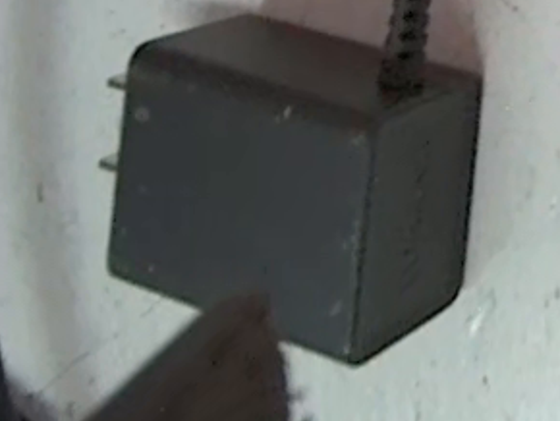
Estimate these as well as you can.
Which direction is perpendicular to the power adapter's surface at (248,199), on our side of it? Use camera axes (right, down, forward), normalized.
(-0.68, 0.25, -0.68)
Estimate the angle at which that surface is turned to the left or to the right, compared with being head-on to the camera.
To the left by 46°.
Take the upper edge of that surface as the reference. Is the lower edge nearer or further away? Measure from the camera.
Further away.
